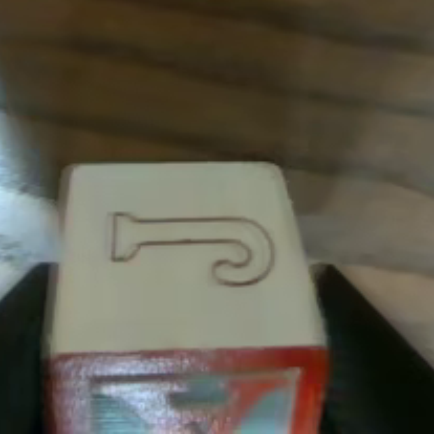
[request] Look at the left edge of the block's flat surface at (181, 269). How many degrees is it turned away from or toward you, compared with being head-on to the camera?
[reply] 2° toward me
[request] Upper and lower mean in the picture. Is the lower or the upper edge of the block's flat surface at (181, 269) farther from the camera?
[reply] the upper edge
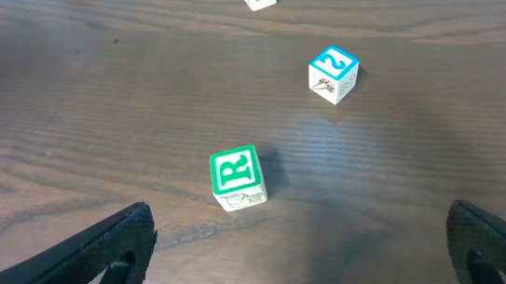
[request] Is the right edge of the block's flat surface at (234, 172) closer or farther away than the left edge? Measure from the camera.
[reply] closer
